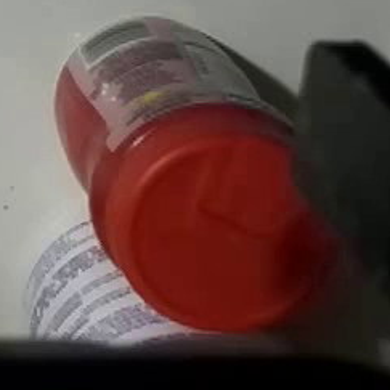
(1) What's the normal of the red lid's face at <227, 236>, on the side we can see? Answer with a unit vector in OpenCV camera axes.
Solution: [0.17, 0.37, -0.91]
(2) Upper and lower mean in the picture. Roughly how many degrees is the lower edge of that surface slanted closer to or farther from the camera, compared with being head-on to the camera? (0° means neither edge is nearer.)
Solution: farther by 24 degrees
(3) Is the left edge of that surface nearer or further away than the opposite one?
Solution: nearer
